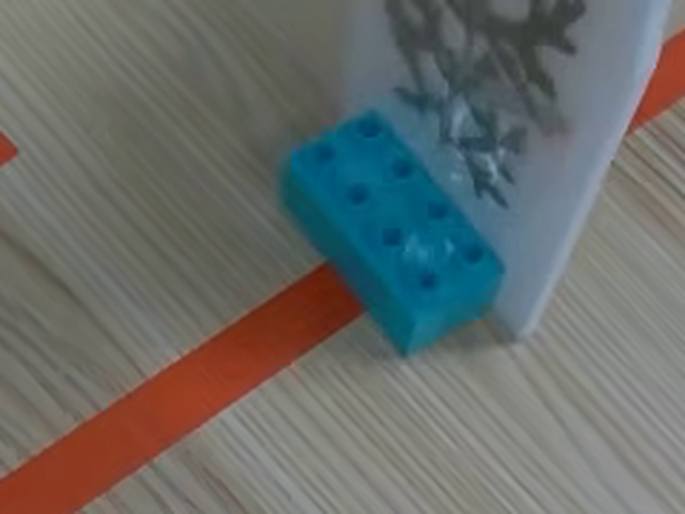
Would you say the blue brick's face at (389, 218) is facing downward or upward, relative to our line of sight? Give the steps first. Normal (right, down, forward): [0.02, -0.49, -0.87]
Result: Up.
